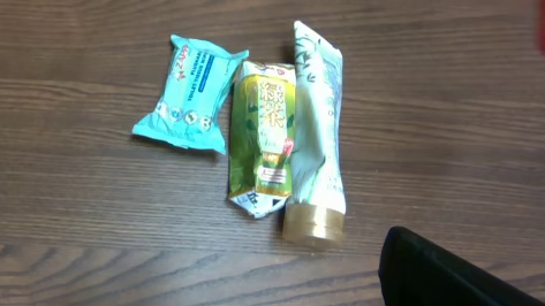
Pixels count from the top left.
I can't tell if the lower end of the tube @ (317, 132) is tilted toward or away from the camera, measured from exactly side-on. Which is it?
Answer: toward
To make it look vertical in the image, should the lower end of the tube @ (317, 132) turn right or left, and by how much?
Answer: turn it right by 1°
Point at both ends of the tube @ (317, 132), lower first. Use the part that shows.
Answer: (315, 248) and (318, 19)
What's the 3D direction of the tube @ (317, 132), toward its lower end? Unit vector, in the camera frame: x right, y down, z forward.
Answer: x=-0.07, y=0.94, z=-0.34
